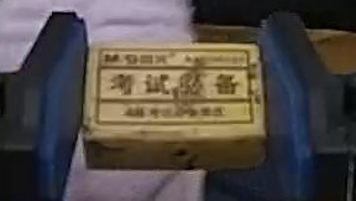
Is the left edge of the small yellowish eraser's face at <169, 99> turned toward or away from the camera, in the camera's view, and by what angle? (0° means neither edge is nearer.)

toward the camera by 2 degrees

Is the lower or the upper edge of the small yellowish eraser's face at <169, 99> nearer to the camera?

the lower edge

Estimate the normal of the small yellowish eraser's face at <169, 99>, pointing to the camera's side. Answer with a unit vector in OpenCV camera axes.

(0.04, -0.59, -0.80)

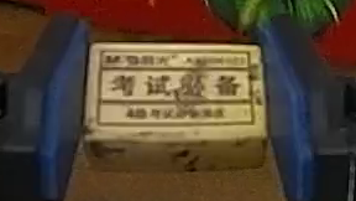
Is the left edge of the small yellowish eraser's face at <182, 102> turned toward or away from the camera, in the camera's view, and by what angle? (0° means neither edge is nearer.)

toward the camera by 6 degrees

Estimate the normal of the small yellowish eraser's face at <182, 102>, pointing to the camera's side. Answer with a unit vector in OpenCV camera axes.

(0.07, -0.67, -0.74)

